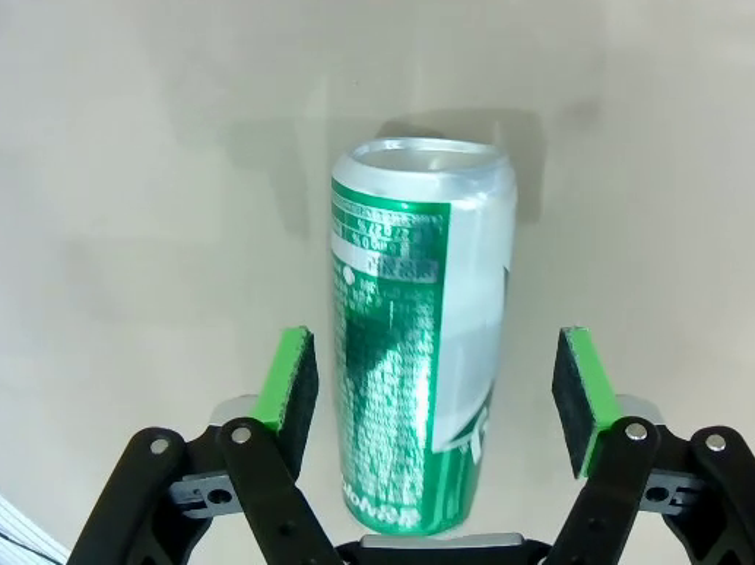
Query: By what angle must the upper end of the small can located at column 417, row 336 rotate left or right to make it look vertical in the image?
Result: Turn it left by 2°
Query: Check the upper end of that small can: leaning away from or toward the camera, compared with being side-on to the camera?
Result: Toward
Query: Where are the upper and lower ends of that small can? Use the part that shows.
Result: column 423, row 138 and column 412, row 534
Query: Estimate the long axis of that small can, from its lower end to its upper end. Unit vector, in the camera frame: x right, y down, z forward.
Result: x=0.00, y=-0.90, z=-0.44
